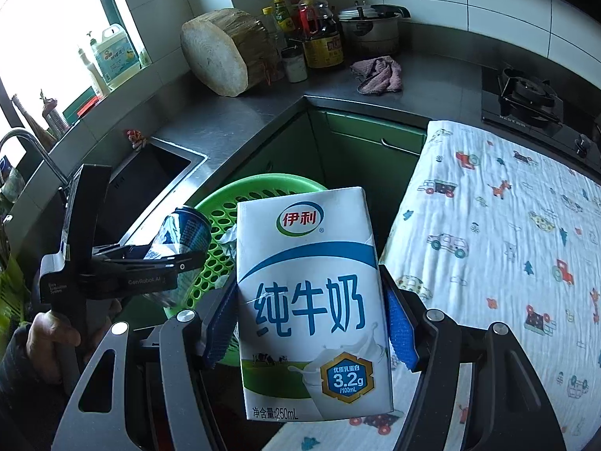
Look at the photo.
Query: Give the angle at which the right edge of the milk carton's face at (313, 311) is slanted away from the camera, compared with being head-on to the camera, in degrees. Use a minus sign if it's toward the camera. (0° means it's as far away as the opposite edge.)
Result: -4
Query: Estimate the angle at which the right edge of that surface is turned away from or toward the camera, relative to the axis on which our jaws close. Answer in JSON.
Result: {"direction": "toward", "degrees": 5}
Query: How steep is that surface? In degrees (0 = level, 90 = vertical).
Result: 16°
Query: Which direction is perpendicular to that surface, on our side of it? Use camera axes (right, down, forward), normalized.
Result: x=-0.12, y=-0.37, z=-0.92
